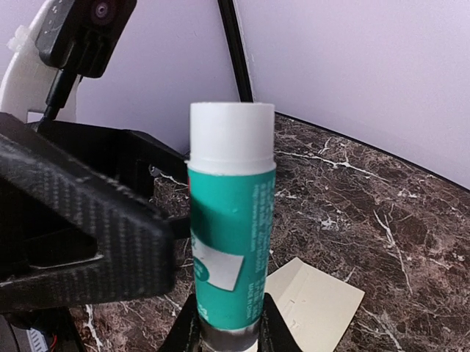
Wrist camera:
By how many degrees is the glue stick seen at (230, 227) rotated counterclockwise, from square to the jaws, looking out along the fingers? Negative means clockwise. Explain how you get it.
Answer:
Ends: upper (229, 102); lower (231, 351)
Axis, lower to upper (right, down, forward): [-0.01, -0.97, -0.25]
Fingers: [-0.02, -0.43, 0.90]
Result: 0
